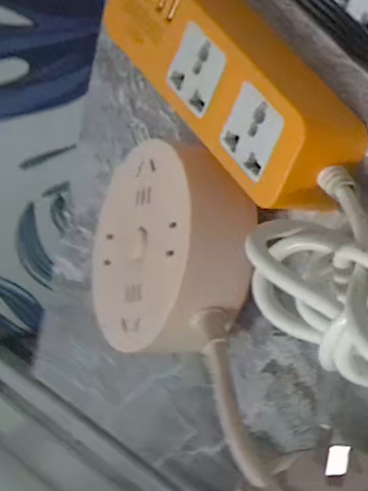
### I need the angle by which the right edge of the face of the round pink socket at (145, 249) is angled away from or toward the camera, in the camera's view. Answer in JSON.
{"direction": "toward", "degrees": 71}

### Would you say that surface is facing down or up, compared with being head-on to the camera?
up

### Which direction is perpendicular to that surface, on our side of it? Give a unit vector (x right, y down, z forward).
[-0.93, -0.09, -0.36]

